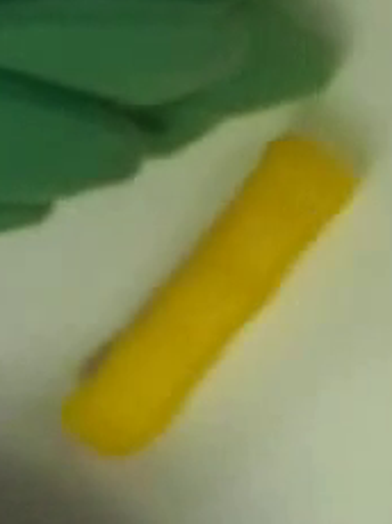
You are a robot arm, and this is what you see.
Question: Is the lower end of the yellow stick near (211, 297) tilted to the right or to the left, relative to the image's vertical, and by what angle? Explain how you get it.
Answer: Ends: lower (92, 448); upper (328, 149)
Result: 38 degrees to the left

